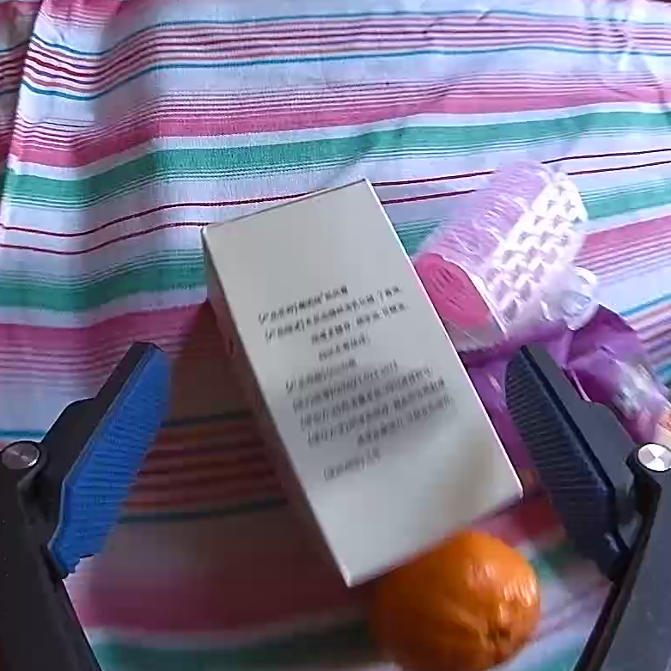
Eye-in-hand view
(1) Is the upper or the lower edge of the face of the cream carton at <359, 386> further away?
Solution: the upper edge
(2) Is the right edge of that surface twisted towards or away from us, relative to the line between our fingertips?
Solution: away from us
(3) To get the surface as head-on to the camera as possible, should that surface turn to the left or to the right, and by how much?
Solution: turn it 12° to the left
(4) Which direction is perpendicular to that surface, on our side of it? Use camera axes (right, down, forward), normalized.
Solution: (0.16, -0.26, -0.95)
